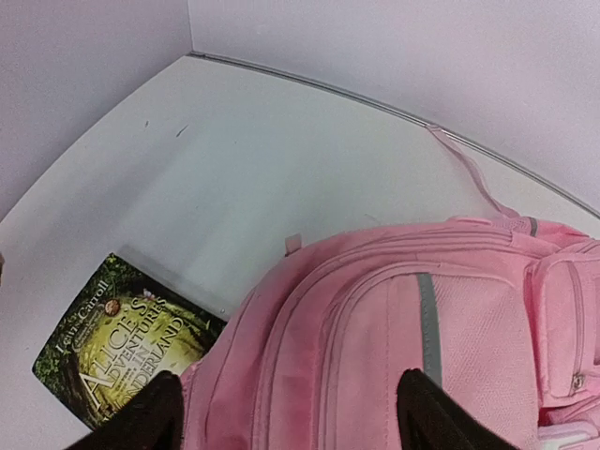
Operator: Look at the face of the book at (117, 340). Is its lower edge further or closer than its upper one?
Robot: closer
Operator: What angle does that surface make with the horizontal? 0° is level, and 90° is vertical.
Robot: 0 degrees
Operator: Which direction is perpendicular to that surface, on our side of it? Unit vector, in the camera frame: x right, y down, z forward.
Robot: x=0.07, y=-0.55, z=-0.83
